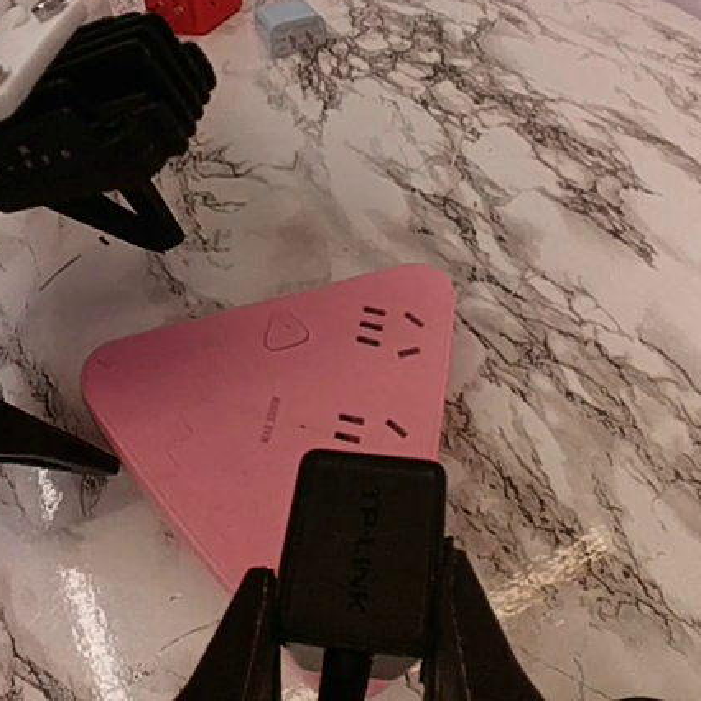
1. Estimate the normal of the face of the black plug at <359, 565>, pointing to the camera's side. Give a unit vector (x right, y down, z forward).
(-0.03, -0.60, -0.80)
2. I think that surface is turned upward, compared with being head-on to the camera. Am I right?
yes
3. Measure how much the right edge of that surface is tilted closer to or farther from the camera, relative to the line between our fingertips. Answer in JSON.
{"direction": "closer", "degrees": 3}
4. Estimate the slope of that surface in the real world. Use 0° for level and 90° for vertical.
4 deg
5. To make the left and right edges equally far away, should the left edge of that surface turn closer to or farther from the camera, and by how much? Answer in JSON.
{"turn": "closer", "degrees": 1}
